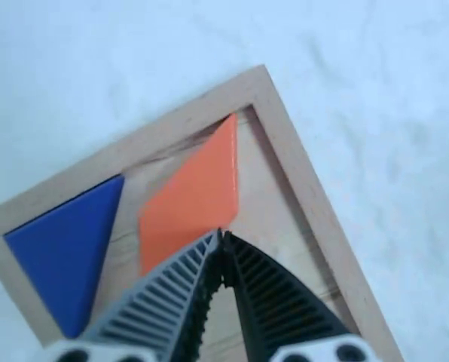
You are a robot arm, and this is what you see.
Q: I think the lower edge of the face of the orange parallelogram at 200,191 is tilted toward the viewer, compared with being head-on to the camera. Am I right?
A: no
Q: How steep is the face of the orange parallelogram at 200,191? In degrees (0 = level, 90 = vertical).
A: 3 degrees
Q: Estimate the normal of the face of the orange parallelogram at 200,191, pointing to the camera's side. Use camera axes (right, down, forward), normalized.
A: x=-0.04, y=0.29, z=-0.95
